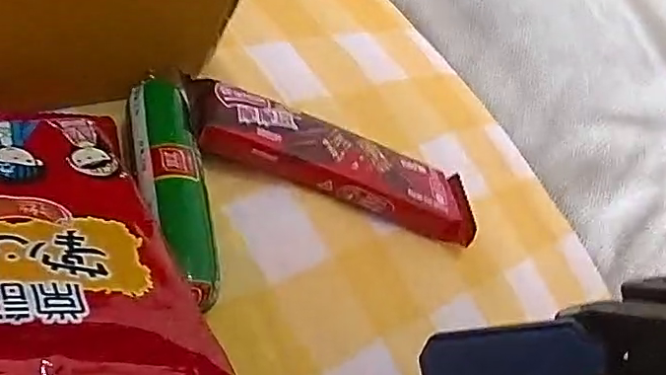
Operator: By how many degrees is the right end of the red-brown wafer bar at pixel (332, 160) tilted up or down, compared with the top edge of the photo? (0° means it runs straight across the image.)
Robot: down by 22 degrees
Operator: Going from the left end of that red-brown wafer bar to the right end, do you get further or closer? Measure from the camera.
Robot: further
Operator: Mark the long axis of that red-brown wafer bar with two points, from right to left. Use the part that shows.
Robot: (477, 227) and (180, 105)
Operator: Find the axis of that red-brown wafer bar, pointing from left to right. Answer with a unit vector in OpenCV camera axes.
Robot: [0.85, 0.30, 0.44]
